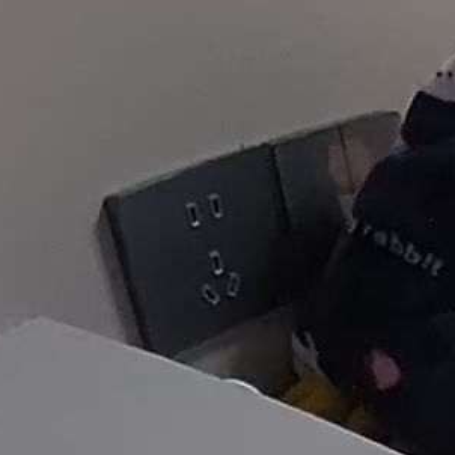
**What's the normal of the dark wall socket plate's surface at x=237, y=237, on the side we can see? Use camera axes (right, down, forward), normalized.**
[0.56, 0.09, -0.82]

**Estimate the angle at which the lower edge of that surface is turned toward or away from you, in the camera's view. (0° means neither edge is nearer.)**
away by 7 degrees

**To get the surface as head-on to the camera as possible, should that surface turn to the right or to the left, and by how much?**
turn it left by 35 degrees

